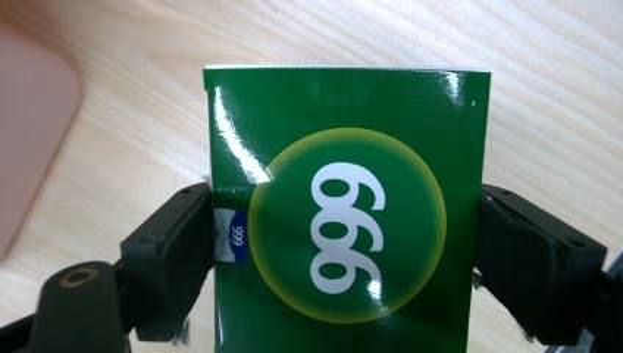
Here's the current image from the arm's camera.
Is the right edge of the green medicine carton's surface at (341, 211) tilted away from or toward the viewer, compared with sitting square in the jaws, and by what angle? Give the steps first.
Normal (right, down, forward): [-0.05, 0.12, -0.99]
Line between the fingertips: [1.00, 0.01, 0.01]
Result: 3 degrees toward

